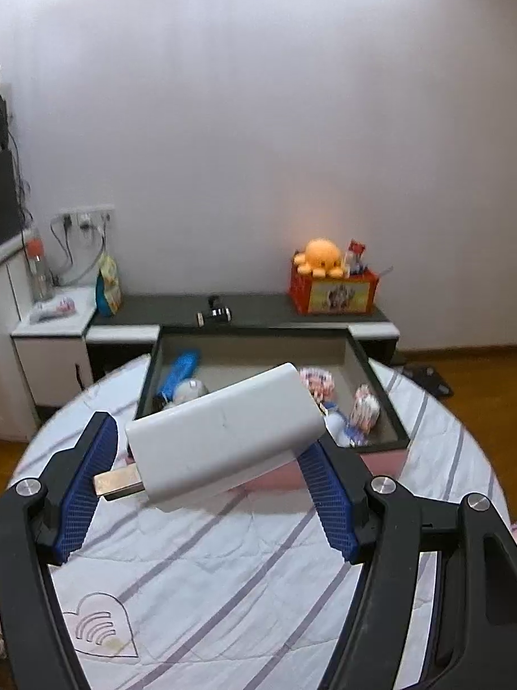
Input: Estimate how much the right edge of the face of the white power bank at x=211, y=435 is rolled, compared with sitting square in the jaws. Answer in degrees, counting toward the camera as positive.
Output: 2
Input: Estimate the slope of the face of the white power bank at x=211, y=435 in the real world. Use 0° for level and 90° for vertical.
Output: 30 deg
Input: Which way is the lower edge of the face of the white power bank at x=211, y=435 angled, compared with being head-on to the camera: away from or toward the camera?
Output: toward the camera
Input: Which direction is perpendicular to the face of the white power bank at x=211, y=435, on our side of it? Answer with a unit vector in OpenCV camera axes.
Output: (0.11, -0.47, -0.87)
